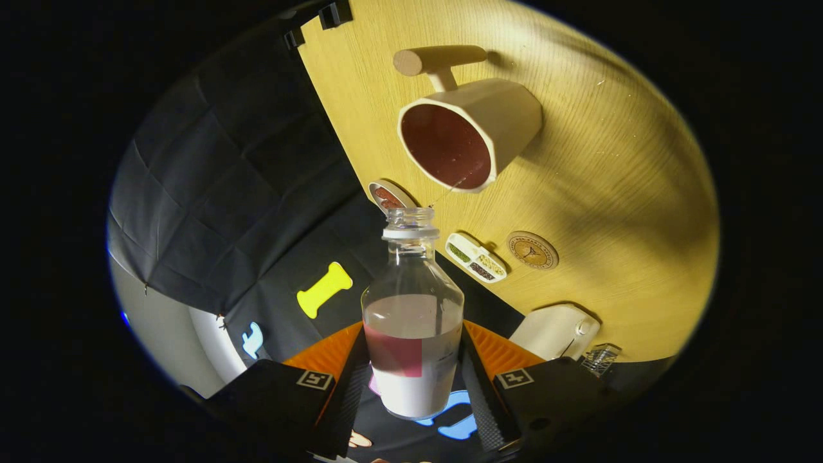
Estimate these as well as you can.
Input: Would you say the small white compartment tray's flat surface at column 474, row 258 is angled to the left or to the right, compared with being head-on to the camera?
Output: Left.
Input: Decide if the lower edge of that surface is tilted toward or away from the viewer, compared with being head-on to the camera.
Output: Away.
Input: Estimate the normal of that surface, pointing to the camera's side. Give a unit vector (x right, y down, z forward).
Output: [-0.73, 0.60, -0.34]
